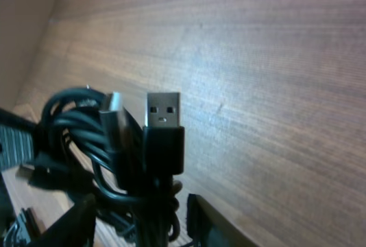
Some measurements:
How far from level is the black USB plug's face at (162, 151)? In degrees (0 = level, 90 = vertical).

49 degrees.

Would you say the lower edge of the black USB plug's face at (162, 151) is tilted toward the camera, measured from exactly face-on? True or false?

False.

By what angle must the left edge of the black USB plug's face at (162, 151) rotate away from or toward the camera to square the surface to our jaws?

Turn it toward the camera by 5 degrees.

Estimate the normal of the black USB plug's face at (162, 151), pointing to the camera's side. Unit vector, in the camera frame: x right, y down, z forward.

x=0.07, y=0.32, z=-0.94

